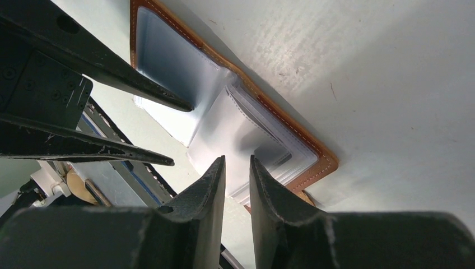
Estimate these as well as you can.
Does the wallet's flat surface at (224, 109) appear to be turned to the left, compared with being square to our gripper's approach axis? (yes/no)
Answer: Yes
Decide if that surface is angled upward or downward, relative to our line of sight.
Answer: Downward
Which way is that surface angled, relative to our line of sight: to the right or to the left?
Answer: To the left
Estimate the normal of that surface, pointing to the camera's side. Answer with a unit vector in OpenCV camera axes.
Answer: (-0.59, 0.46, -0.66)
